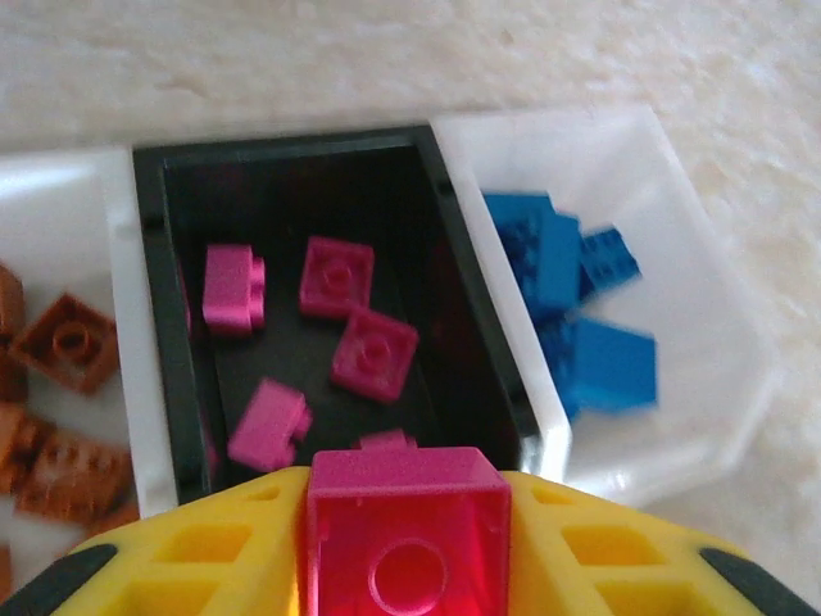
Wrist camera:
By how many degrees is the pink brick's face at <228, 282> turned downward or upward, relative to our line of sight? 24 degrees up
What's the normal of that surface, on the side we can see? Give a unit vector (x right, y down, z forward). [0.24, -0.35, -0.90]
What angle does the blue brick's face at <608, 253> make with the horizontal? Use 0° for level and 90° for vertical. 5 degrees
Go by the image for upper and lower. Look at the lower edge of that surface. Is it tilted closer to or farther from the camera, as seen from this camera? closer
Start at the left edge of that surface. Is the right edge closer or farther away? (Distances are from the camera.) farther away
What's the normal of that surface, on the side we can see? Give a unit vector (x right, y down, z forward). [0.21, -0.29, -0.93]
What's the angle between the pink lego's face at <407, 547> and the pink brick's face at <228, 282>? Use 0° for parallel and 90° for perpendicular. 24 degrees
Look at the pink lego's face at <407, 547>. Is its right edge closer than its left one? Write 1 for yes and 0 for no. 0
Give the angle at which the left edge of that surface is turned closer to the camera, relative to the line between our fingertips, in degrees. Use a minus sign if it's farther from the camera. 7
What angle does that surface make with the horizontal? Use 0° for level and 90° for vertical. 24 degrees
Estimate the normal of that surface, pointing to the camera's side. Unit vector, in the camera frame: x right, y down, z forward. [0.14, 0.04, -0.99]
